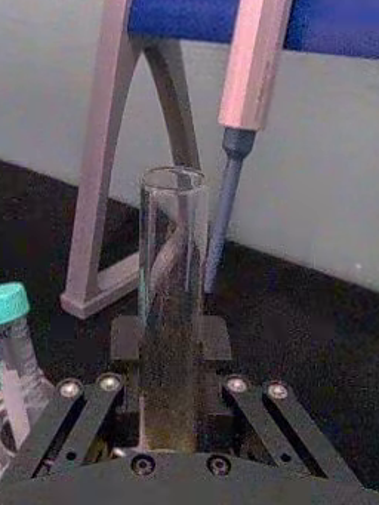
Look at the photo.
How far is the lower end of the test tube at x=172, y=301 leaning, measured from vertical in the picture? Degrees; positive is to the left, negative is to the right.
2
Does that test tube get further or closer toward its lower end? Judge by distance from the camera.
further
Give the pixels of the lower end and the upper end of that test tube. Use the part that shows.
x=166, y=450 and x=177, y=166
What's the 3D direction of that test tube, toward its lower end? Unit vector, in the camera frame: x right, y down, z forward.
x=-0.05, y=0.94, z=0.35
